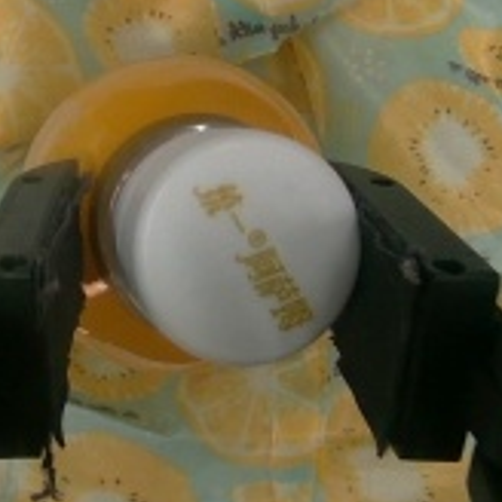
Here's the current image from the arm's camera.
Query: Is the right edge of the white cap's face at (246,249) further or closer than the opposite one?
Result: Further
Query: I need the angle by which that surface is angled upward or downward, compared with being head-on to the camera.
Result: Downward by 4°
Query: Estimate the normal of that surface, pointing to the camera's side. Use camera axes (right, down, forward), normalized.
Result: x=0.27, y=0.06, z=-0.96
